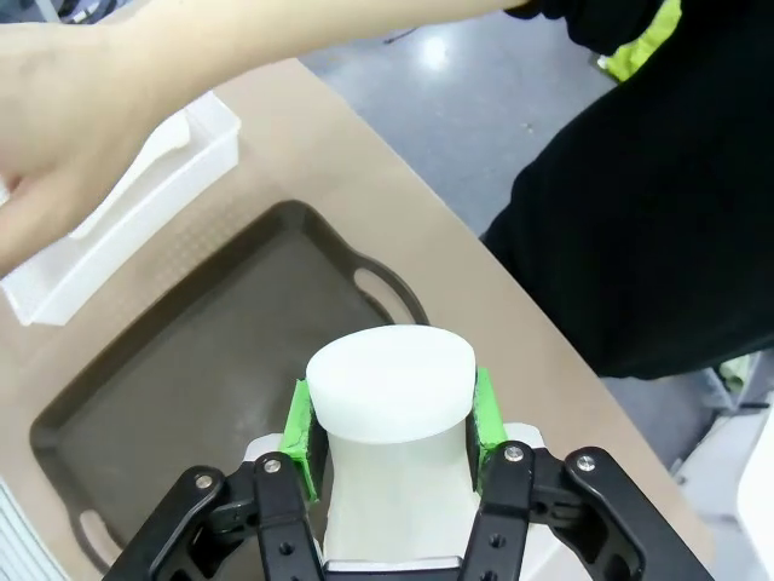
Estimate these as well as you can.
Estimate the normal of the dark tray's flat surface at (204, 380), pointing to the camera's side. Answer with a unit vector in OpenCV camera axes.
x=0.15, y=-0.24, z=-0.96

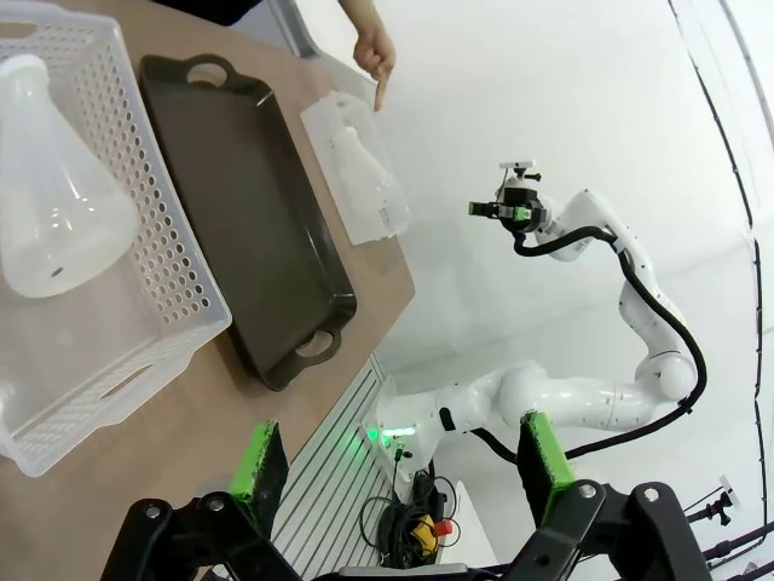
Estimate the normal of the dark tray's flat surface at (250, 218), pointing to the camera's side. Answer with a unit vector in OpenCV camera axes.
x=0.88, y=-0.30, z=-0.36

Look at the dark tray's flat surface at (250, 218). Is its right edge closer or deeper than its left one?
deeper

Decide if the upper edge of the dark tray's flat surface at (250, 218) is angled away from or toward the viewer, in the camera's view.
away

